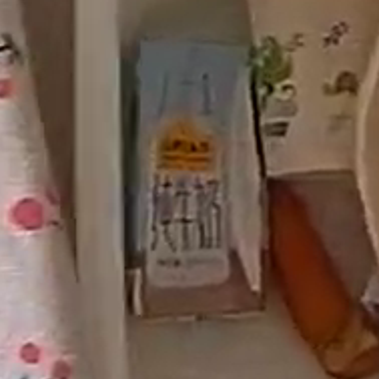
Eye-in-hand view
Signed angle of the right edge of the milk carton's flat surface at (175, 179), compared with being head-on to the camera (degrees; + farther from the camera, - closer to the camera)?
12

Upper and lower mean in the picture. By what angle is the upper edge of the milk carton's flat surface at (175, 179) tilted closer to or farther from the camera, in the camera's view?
Farther by 8°.

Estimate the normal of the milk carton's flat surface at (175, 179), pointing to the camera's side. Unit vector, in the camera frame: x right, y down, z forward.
(0.22, -0.14, -0.97)

